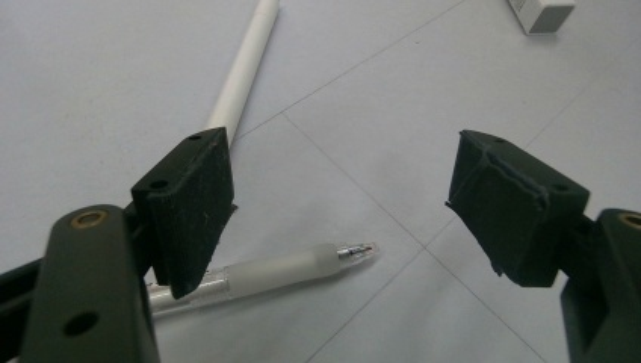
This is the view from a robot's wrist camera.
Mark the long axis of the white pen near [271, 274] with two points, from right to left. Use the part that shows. [376, 245] and [151, 306]
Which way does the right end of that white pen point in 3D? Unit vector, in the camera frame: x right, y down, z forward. [0.97, -0.23, 0.12]
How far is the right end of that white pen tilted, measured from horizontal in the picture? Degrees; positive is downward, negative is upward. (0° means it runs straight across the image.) -15
